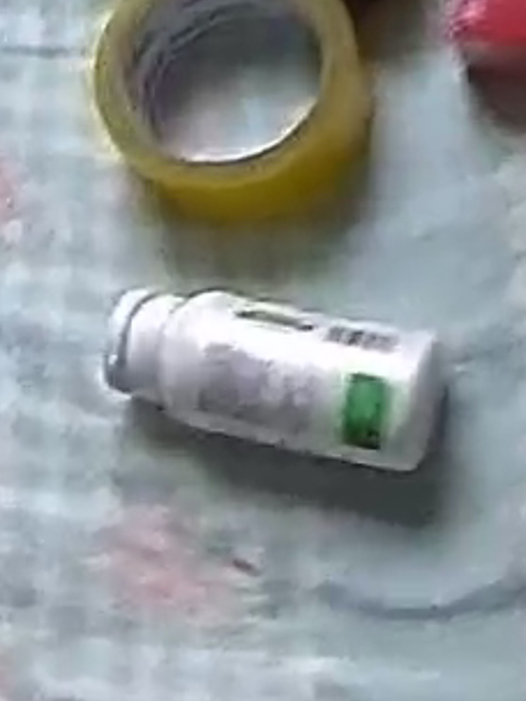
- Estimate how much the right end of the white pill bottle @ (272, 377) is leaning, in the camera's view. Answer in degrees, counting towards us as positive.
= 18
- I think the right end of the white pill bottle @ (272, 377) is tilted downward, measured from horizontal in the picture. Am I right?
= yes
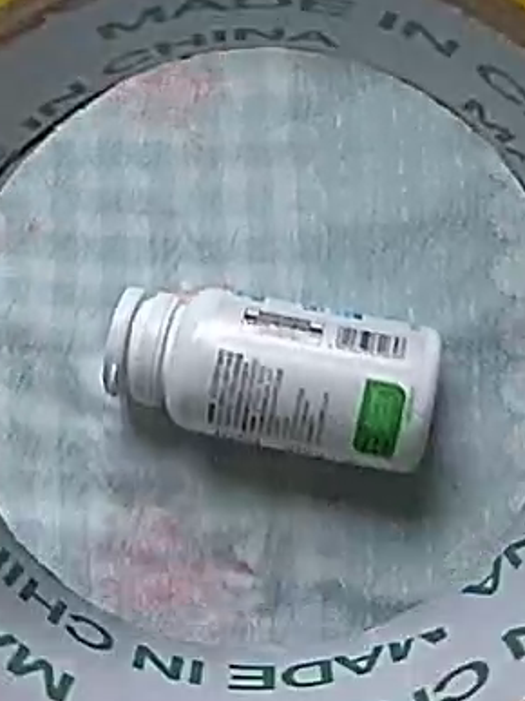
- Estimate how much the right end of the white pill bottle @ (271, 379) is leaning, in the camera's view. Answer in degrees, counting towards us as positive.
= 9
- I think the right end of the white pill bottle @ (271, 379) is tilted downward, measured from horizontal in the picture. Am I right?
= yes
